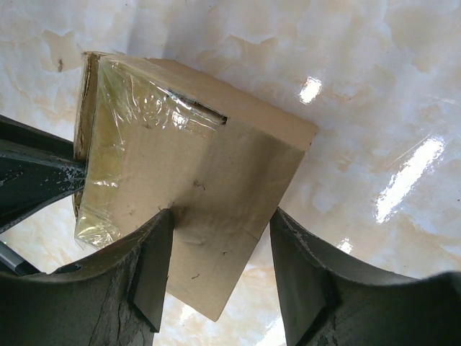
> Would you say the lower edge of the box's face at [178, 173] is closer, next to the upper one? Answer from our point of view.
No
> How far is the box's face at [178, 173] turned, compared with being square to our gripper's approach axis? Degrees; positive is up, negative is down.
29
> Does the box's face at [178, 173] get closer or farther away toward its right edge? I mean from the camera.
Closer
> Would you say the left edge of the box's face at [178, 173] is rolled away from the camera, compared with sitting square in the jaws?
Yes
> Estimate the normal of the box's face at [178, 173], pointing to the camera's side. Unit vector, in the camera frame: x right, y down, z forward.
(-0.33, 0.32, -0.89)
